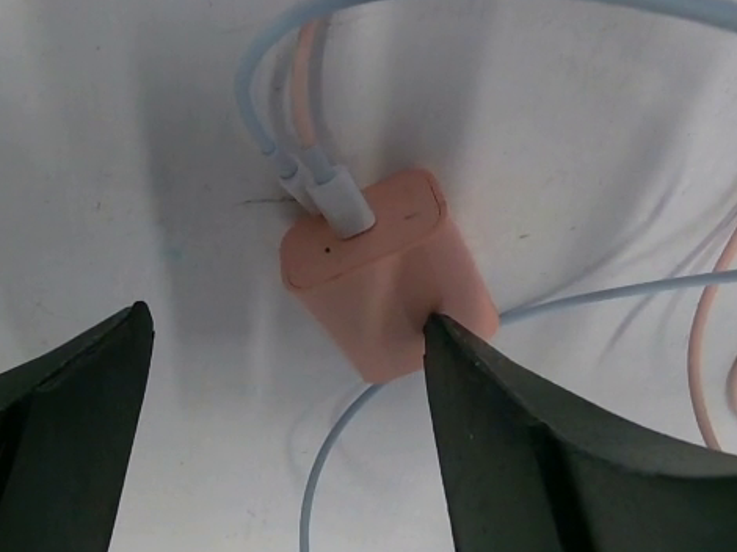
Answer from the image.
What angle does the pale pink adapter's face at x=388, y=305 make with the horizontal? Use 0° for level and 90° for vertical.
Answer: 1 deg
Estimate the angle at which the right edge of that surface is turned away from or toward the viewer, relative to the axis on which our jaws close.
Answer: away by 5 deg
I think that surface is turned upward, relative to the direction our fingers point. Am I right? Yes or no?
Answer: yes
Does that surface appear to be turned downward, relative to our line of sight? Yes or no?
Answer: yes
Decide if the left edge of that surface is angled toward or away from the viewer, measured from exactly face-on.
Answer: toward
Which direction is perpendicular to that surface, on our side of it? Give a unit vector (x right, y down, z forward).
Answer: x=0.14, y=0.67, z=-0.73
